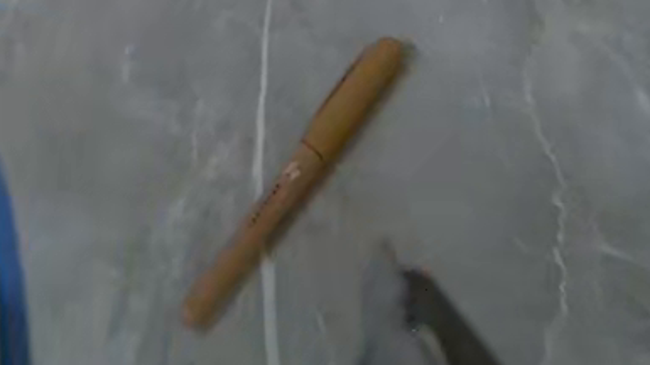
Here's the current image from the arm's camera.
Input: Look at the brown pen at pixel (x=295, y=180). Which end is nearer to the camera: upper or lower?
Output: Lower
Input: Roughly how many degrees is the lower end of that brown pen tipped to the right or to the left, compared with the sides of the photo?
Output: 36 degrees left
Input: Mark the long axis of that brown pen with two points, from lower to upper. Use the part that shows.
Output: (x=188, y=327) and (x=397, y=38)
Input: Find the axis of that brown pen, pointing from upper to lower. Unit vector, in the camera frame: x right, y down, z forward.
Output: x=-0.60, y=0.74, z=-0.29
